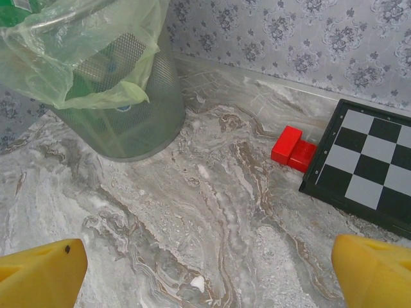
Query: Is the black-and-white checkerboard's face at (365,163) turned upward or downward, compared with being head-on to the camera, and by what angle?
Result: Upward by 33 degrees
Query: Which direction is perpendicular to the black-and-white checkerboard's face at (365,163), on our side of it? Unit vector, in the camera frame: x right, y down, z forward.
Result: [-0.16, -0.54, -0.83]
